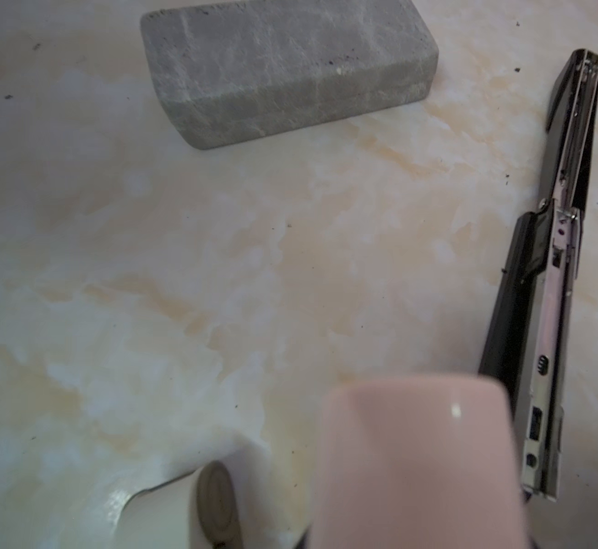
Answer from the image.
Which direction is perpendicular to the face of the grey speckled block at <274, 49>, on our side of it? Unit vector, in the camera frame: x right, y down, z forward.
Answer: [-0.17, -0.34, -0.92]
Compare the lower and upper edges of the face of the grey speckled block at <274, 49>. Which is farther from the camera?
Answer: Upper
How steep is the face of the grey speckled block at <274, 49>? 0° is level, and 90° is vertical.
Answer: 1 deg
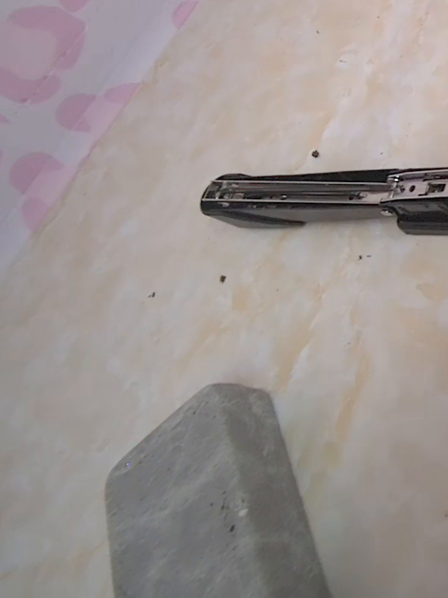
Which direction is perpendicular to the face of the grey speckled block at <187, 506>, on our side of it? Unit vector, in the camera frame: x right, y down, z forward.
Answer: [-0.75, -0.28, -0.60]
